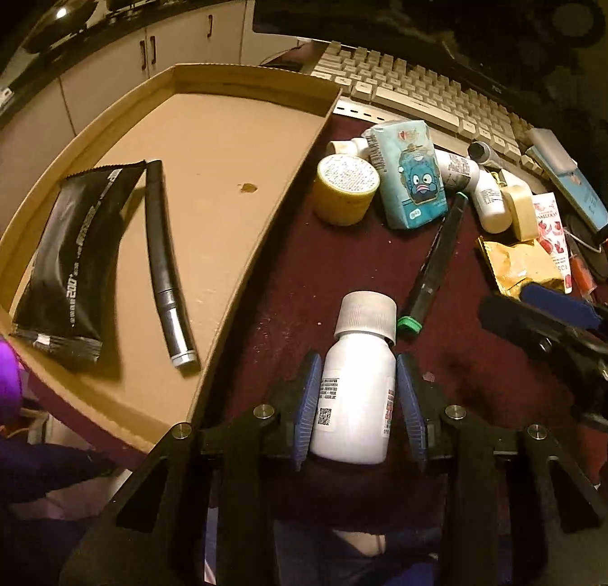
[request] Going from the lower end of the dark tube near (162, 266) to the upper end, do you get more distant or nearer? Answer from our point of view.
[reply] more distant
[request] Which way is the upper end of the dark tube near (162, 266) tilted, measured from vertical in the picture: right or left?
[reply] left
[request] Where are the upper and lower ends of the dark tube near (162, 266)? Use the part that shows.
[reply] (154, 160) and (188, 369)
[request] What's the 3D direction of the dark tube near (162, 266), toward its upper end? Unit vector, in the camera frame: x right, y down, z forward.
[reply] x=-0.40, y=-0.86, z=0.32
